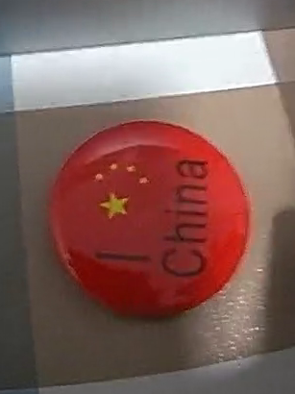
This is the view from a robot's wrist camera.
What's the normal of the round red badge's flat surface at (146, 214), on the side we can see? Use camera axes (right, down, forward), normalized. [0.17, -0.28, -0.95]
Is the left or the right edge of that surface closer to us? the left edge
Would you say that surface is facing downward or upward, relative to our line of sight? upward
